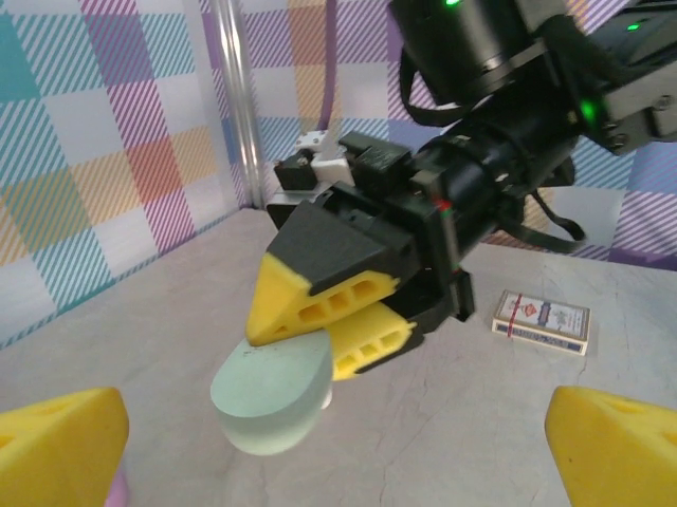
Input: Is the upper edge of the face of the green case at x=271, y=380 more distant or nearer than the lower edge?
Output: more distant
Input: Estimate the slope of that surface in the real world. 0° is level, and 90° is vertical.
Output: 8°
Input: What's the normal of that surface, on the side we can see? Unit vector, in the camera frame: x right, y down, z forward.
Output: [-0.06, -0.81, -0.58]
